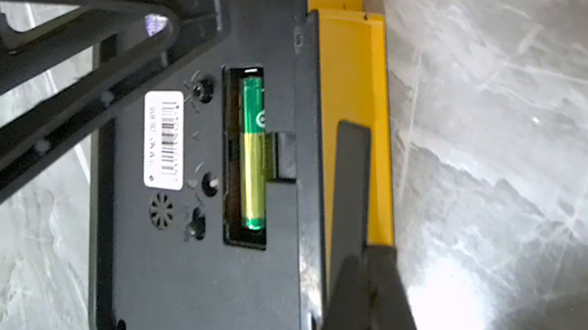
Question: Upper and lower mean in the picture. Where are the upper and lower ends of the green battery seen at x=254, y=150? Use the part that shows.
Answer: x=253, y=74 and x=255, y=231

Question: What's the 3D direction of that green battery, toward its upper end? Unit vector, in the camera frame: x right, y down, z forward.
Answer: x=-0.04, y=-0.99, z=-0.15

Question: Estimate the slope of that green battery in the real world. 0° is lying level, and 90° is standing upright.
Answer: 2°.

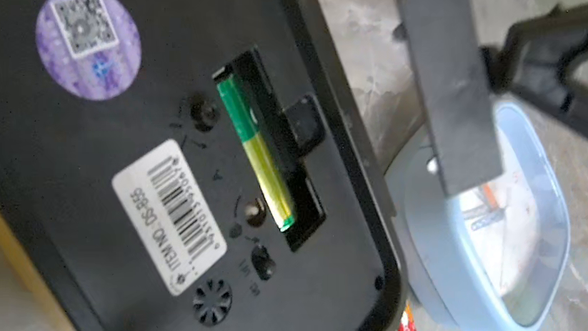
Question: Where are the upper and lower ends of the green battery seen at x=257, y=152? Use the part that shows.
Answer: x=225, y=76 and x=290, y=228

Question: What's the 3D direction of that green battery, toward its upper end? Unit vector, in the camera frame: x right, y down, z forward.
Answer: x=-0.38, y=-0.87, z=-0.31

